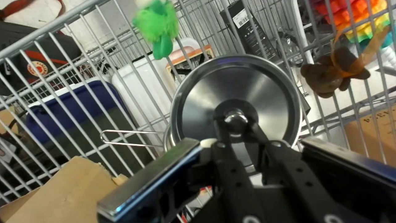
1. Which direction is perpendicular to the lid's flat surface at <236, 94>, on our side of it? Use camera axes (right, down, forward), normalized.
[-0.03, 0.11, -0.99]
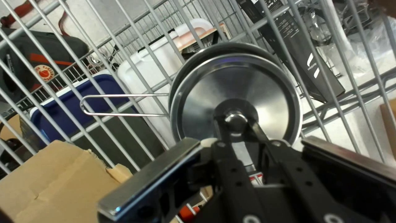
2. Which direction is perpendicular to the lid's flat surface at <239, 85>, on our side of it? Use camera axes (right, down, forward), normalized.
[-0.03, 0.23, -0.97]
